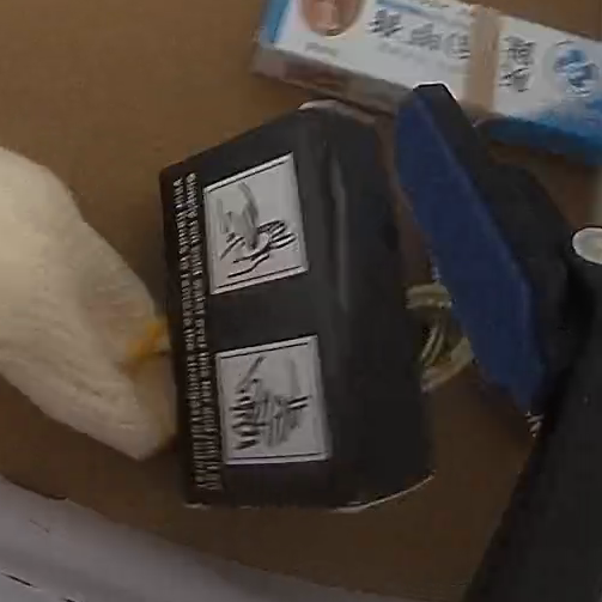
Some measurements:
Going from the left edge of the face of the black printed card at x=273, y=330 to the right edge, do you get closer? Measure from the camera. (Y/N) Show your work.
Normal (right, down, forward): [-0.61, 0.01, -0.79]
Result: Y
